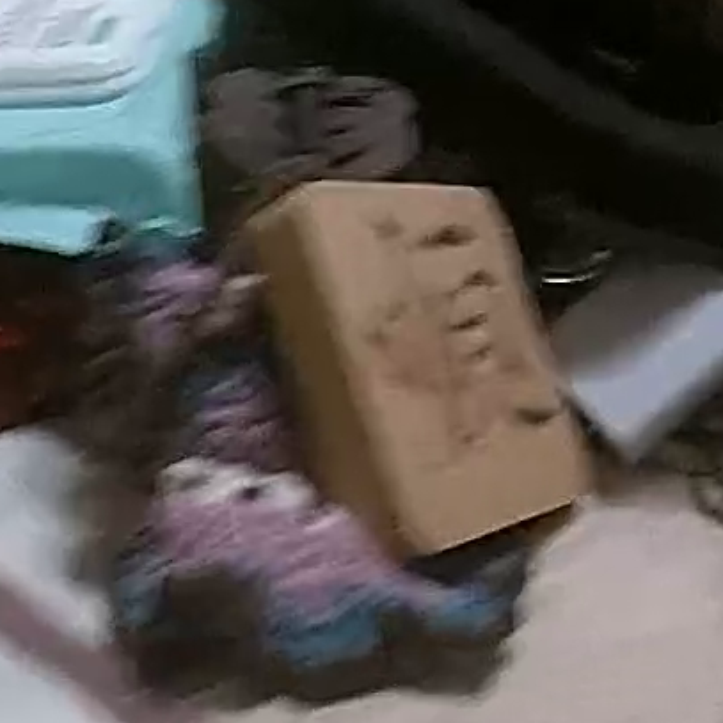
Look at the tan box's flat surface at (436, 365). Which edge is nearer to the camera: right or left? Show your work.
Normal (right, down, forward): x=0.68, y=-0.35, z=-0.65
Result: The left edge
